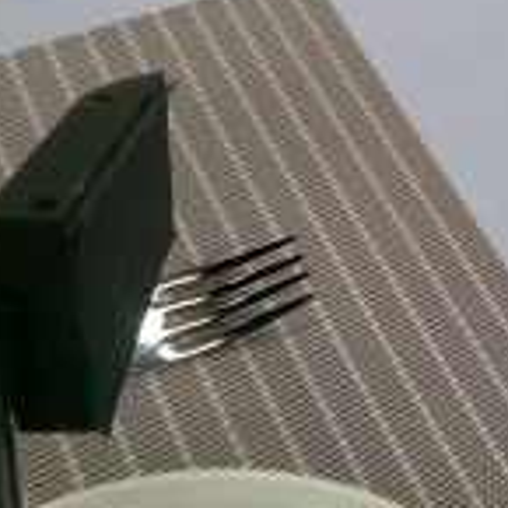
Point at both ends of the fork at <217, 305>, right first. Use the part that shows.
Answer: <304, 263> and <125, 348>
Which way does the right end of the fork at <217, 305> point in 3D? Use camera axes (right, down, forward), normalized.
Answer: [0.84, -0.37, 0.39]
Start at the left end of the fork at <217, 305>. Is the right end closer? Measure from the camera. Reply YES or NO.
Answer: NO
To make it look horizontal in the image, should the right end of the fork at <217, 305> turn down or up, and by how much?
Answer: Turn it down by 26 degrees.
